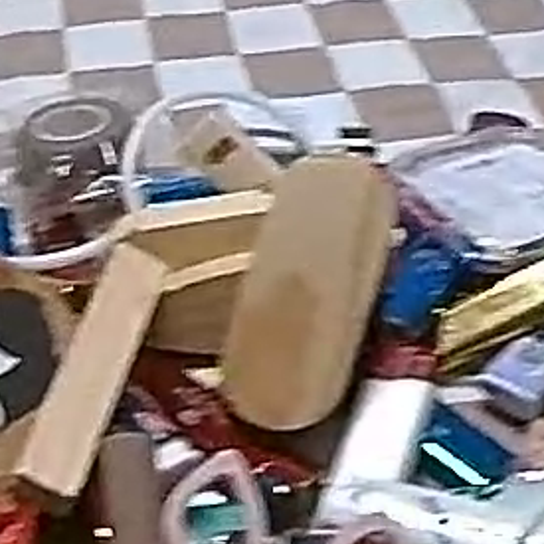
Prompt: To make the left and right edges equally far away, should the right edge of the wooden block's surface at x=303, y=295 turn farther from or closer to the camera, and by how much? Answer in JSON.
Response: {"turn": "farther", "degrees": 3}

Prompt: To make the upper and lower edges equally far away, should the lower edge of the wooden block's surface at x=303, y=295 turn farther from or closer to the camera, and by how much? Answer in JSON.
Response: {"turn": "farther", "degrees": 2}

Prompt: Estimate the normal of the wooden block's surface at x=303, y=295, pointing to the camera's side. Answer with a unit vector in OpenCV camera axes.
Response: (-0.08, -0.05, -1.00)

